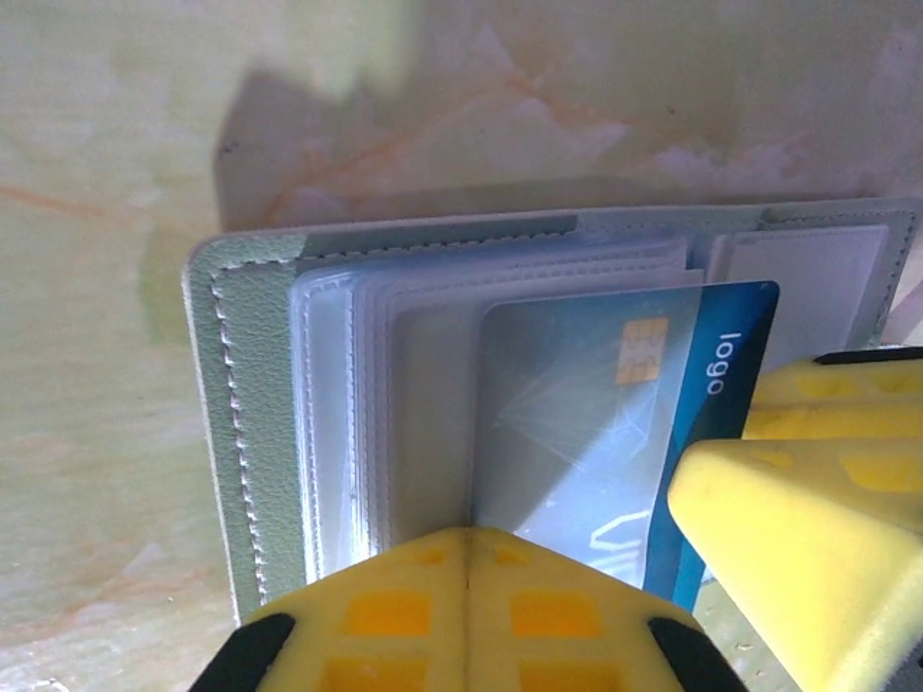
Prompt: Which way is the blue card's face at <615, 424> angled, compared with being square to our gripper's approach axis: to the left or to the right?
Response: to the right

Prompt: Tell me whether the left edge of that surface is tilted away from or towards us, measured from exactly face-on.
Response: towards us

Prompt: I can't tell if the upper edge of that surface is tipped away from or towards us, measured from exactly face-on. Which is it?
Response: towards us

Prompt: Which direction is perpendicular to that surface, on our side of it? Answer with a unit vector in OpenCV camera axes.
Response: x=0.30, y=0.42, z=-0.86

